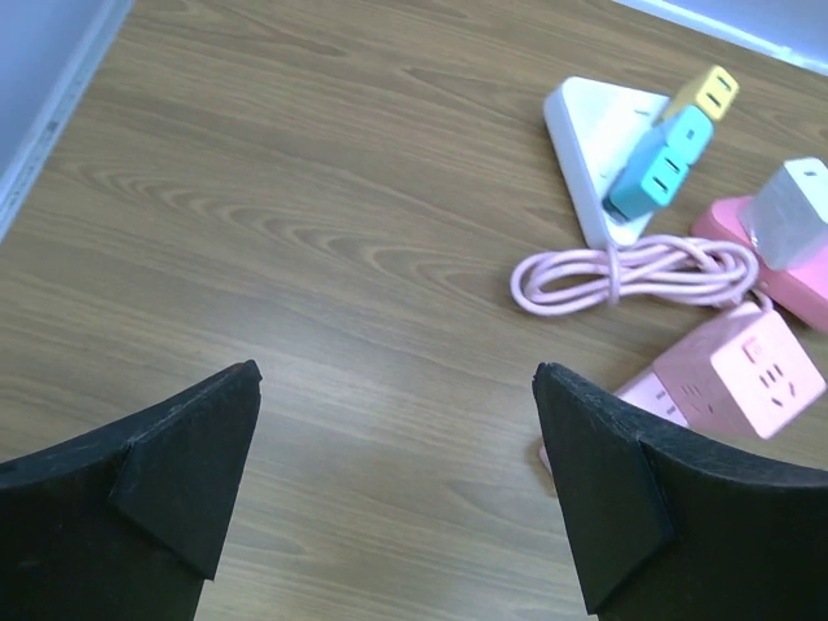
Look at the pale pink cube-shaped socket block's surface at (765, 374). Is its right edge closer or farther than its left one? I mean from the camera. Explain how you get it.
Normal (right, down, forward): x=0.13, y=-0.16, z=-0.98
Result: farther

